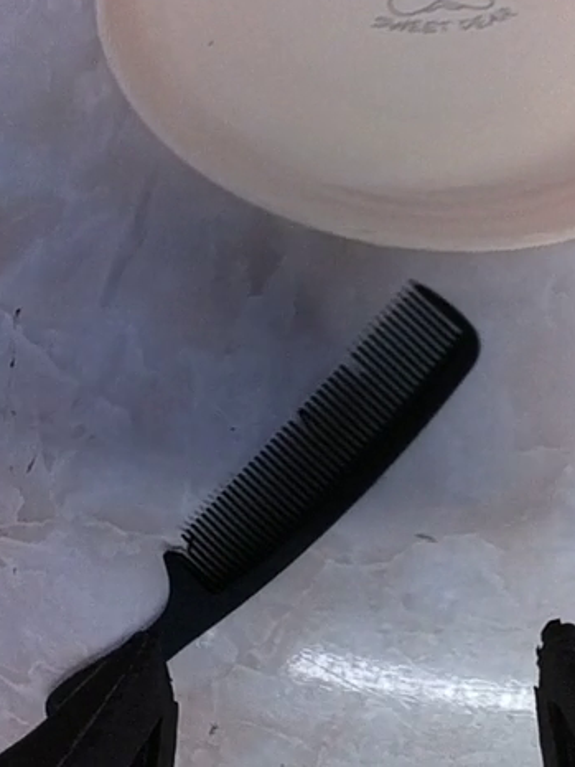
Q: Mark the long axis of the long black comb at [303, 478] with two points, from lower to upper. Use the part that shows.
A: [150, 645] and [454, 309]
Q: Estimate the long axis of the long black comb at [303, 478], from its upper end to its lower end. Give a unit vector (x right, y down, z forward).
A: x=-0.66, y=0.75, z=0.08
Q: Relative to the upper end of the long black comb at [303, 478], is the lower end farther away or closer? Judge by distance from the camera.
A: Farther away
